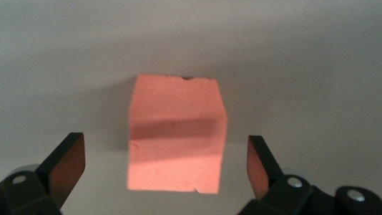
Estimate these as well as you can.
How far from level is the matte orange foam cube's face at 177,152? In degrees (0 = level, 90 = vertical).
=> 4°
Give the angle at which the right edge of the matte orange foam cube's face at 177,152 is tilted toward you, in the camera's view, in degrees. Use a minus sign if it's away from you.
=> -4
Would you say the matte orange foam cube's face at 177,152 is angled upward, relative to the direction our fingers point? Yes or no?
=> No
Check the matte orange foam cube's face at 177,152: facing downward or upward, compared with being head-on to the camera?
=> Down
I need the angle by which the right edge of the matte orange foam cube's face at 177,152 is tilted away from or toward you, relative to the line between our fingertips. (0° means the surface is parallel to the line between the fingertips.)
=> 4° away
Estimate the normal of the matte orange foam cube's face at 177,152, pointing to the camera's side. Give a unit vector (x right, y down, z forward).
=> (0.09, 0.47, -0.88)
